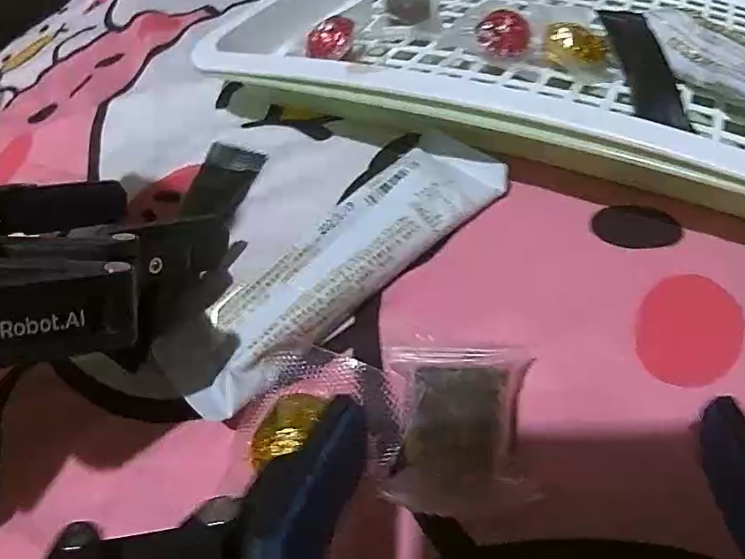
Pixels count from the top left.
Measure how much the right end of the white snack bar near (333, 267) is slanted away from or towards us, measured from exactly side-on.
16 deg away
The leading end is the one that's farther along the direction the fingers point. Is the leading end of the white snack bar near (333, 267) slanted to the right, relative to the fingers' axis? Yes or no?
yes
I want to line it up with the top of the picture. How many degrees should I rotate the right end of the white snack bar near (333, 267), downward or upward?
turn it 38 deg down
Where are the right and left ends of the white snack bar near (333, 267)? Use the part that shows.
(493, 147) and (181, 393)
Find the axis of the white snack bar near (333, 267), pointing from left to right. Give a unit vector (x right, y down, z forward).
(0.75, -0.60, 0.29)
